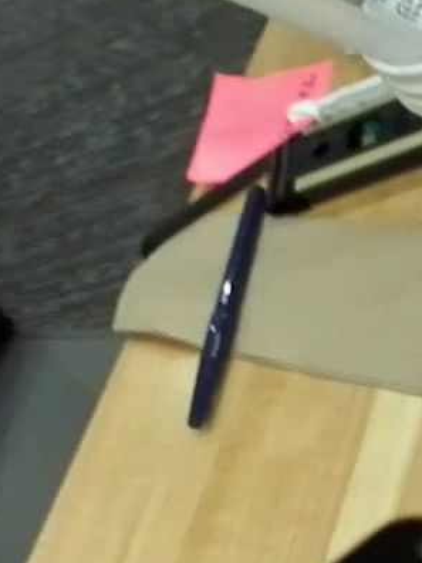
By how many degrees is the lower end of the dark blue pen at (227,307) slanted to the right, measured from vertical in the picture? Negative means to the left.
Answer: -15
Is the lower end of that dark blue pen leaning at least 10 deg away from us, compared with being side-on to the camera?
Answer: no
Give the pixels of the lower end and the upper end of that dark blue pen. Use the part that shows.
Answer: (195,428) and (259,186)
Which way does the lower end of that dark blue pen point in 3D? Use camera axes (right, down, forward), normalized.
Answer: x=-0.23, y=0.83, z=-0.50
